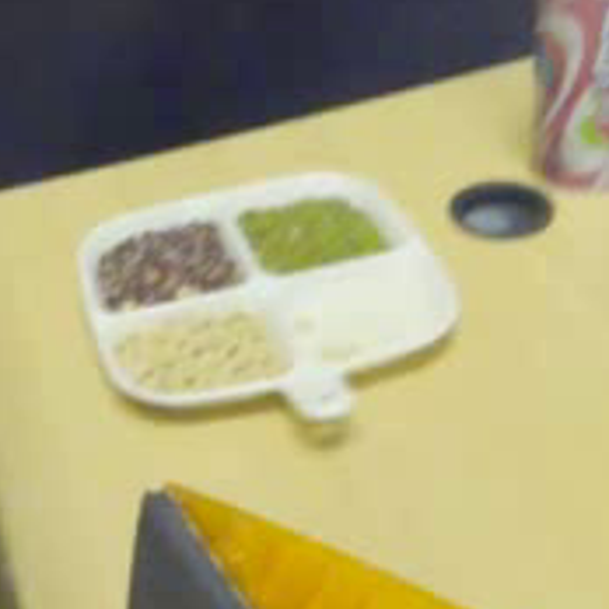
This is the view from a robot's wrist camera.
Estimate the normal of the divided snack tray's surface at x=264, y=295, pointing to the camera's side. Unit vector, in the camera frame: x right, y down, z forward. x=-0.04, y=-0.79, z=-0.61
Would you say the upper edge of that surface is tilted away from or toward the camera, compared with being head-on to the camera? Away.
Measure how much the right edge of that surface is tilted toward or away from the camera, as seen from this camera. 6° toward.
